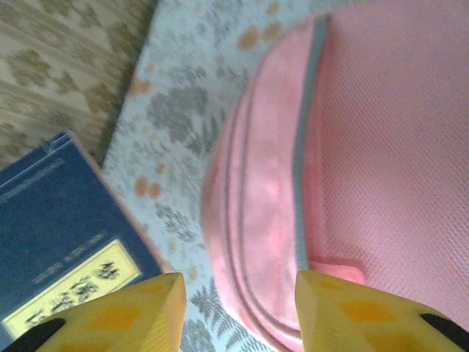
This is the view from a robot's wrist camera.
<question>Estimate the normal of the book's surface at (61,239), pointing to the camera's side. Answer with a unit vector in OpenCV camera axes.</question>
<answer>x=0.10, y=-0.09, z=-0.99</answer>
